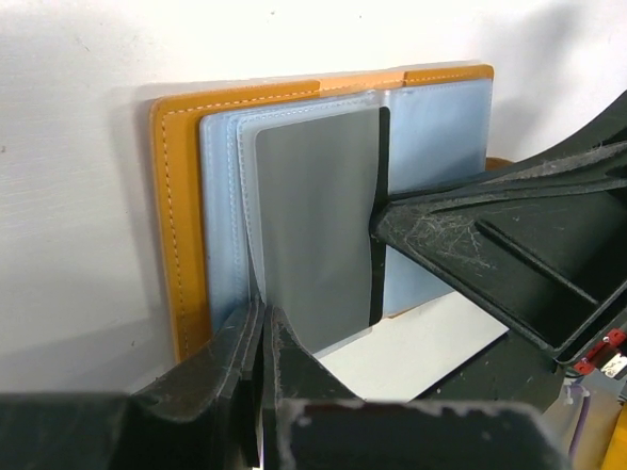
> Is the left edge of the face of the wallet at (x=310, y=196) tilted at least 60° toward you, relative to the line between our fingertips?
no
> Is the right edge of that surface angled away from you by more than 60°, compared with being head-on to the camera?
no
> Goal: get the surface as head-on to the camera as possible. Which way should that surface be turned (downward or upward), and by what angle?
turn it 15° up
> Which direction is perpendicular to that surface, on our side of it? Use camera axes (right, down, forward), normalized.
x=0.66, y=0.25, z=-0.71
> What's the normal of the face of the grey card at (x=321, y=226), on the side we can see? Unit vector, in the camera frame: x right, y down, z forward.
x=0.66, y=0.26, z=-0.70
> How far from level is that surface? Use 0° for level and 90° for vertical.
1°
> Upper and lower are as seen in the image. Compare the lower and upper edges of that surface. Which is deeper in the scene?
lower
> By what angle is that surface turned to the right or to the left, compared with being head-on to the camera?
44° right
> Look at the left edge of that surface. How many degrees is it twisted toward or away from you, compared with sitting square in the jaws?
38° toward
